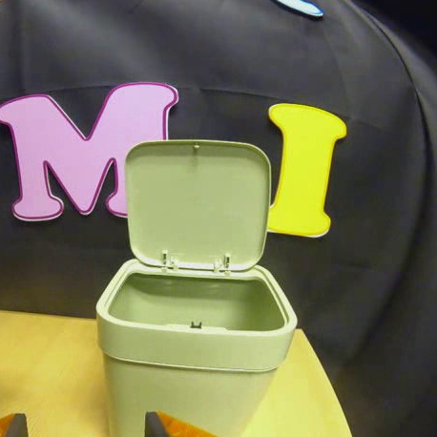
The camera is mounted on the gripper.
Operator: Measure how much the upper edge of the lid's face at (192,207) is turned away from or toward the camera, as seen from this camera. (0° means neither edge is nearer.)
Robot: toward by 12°
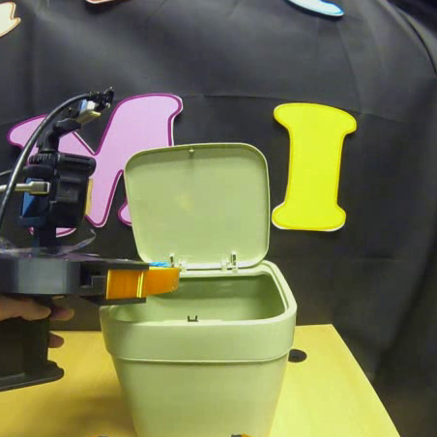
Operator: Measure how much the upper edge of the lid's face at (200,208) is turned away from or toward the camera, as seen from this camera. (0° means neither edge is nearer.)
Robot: toward by 10°
